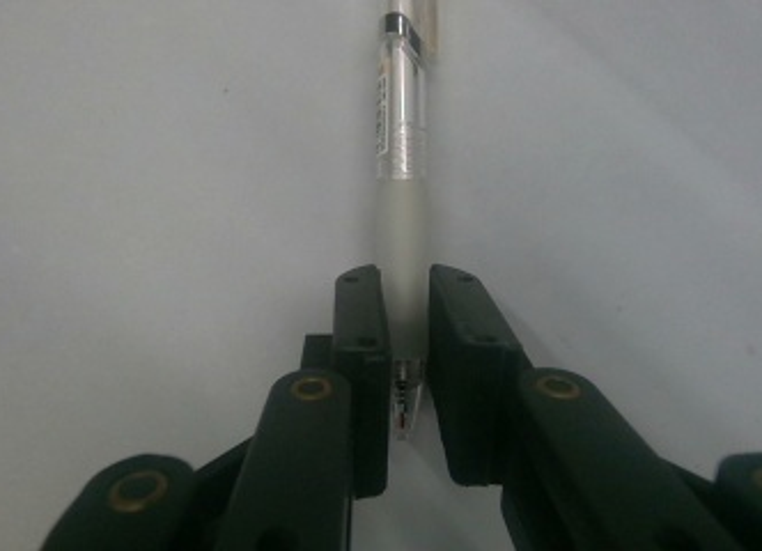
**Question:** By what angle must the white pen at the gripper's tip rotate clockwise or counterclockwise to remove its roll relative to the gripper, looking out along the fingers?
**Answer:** 0 degrees.

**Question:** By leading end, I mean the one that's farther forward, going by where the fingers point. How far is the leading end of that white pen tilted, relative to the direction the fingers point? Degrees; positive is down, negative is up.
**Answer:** -58

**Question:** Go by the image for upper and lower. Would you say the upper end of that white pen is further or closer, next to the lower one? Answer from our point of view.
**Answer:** Further.

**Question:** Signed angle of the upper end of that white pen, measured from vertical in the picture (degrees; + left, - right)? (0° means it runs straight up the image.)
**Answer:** 1

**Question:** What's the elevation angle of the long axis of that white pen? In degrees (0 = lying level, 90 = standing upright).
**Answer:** 2 degrees.

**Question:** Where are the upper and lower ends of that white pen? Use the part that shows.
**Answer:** (398,0) and (408,437)

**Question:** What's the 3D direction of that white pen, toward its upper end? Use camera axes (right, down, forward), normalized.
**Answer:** [-0.01, -0.97, 0.24]

